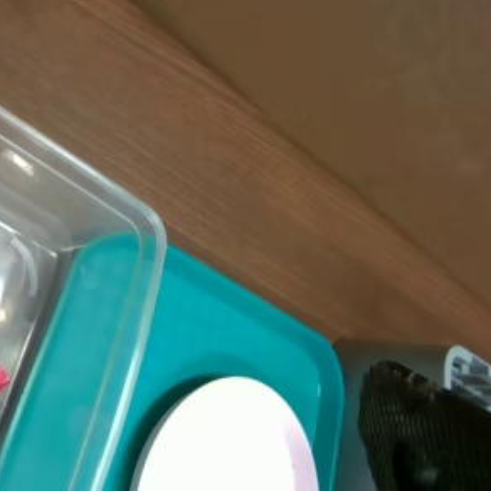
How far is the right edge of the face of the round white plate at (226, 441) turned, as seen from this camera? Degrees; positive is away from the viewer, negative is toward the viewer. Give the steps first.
Normal (right, down, forward): [0.72, -0.11, -0.68]
Result: 45

